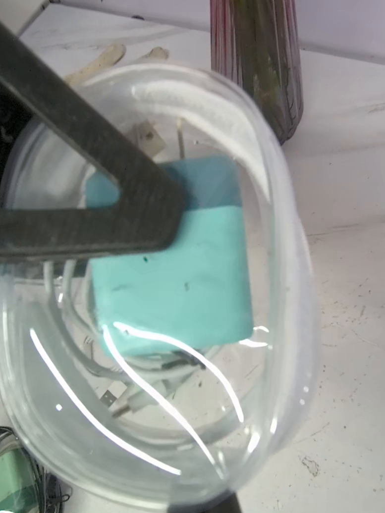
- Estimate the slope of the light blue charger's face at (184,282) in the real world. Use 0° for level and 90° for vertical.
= 23 deg
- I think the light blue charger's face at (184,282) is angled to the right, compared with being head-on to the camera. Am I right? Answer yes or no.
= no
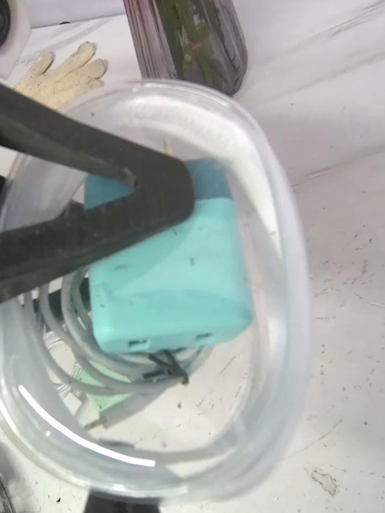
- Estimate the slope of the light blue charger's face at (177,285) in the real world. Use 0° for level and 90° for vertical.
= 25 deg
